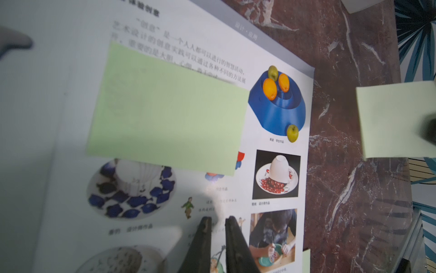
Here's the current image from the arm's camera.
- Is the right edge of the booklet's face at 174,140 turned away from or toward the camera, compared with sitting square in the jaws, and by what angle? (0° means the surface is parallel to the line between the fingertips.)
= away from the camera by 32°
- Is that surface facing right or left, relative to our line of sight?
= right
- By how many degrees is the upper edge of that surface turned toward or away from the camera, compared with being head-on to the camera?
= 0°
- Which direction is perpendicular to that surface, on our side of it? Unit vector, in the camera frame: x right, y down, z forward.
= [0.53, -0.02, -0.85]
